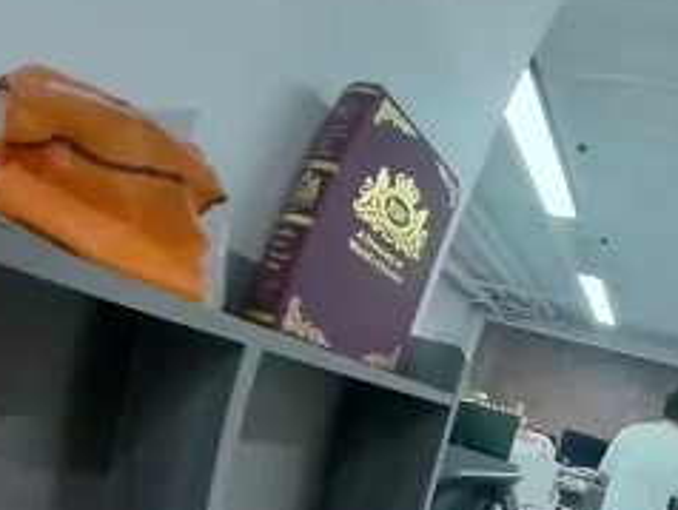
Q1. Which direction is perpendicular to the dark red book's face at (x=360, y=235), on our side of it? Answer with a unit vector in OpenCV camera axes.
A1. (0.65, 0.05, -0.76)

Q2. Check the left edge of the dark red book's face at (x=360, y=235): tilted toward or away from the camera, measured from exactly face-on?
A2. toward the camera

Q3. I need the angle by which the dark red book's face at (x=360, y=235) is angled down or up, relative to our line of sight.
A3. down by 2 degrees

